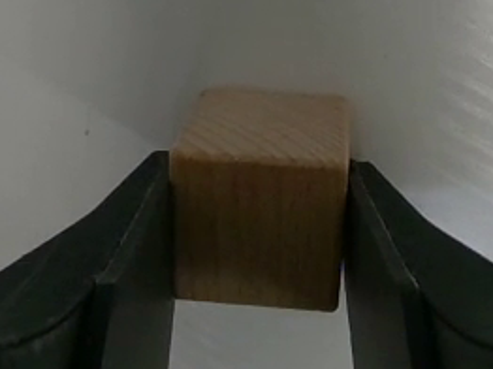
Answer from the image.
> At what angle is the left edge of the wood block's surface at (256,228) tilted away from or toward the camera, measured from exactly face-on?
7° away
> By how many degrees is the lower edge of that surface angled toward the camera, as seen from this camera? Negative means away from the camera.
-31
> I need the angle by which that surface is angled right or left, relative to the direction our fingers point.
6° left
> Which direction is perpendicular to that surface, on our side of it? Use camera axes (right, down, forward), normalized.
x=-0.12, y=0.46, z=-0.88
